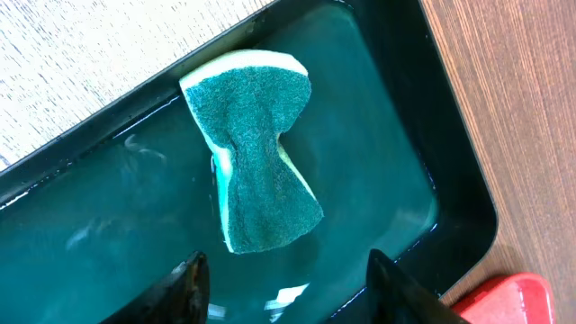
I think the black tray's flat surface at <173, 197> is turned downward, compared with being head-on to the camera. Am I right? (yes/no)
yes
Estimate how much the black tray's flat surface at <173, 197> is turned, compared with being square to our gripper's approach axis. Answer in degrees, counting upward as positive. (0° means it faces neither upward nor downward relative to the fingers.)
15
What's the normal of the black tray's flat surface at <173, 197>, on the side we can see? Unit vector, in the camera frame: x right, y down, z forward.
x=0.32, y=0.18, z=-0.93
